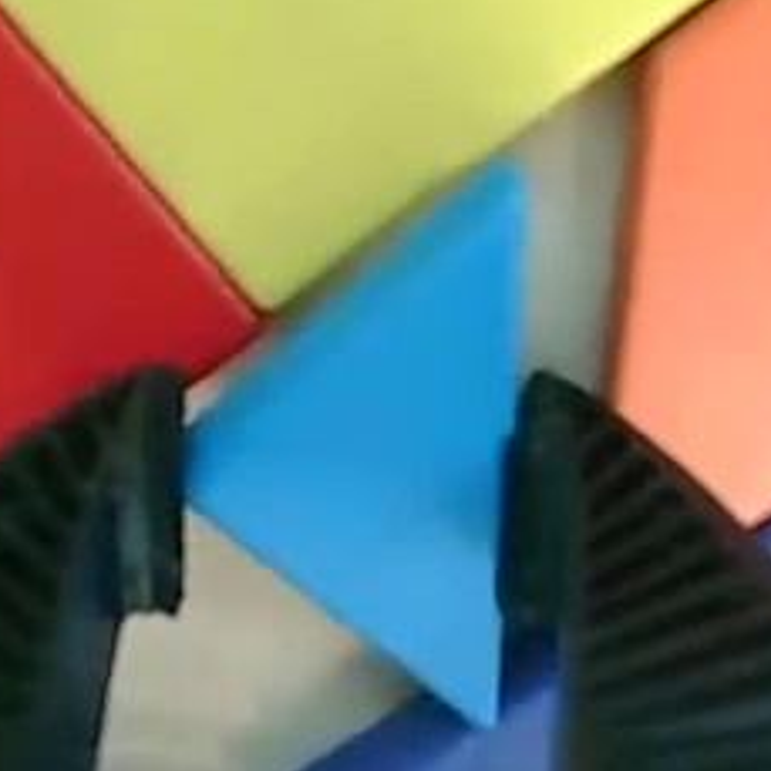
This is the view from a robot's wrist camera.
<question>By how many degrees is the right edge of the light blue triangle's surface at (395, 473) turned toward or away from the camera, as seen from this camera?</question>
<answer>away from the camera by 4°</answer>
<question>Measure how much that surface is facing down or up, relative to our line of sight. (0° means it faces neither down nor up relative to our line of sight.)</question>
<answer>down by 31°</answer>
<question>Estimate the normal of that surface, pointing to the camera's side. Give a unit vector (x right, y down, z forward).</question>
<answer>x=0.06, y=0.47, z=-0.88</answer>
